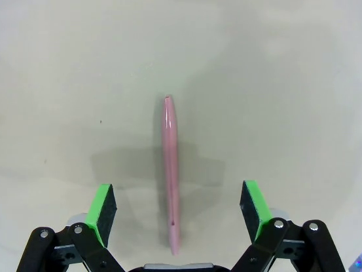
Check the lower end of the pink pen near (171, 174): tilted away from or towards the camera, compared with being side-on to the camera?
Away.
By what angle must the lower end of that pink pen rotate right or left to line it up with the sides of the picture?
Turn it 3 deg left.
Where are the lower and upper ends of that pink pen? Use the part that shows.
(176, 253) and (168, 95)
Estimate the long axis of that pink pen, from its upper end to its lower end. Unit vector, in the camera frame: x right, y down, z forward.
x=0.02, y=0.90, z=0.43
